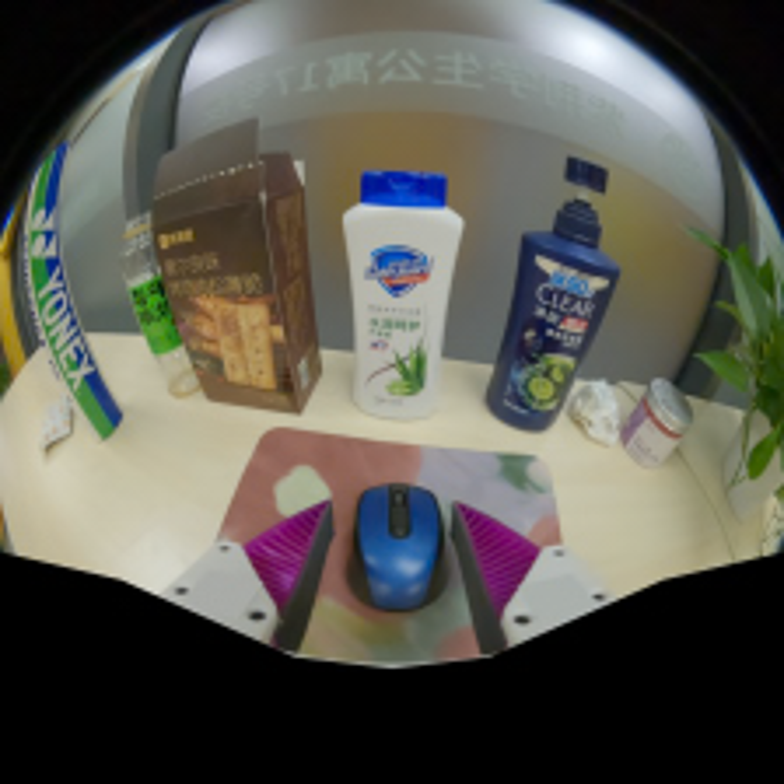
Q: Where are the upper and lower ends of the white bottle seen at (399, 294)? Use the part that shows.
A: (402, 173) and (396, 417)
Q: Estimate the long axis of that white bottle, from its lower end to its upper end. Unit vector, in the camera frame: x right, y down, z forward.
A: [0.01, -0.76, -0.65]
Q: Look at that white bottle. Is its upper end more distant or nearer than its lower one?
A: Nearer
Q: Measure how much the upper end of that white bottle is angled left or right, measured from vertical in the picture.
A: 1° right
